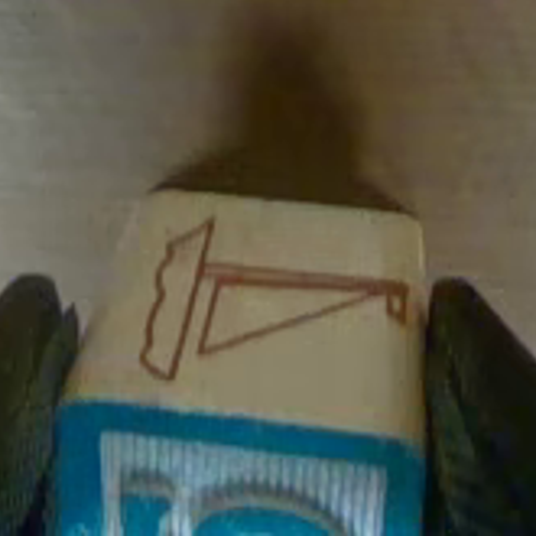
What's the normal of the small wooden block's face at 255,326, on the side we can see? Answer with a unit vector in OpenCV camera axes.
x=0.03, y=-0.73, z=-0.68
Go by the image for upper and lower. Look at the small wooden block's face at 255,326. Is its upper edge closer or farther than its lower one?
farther
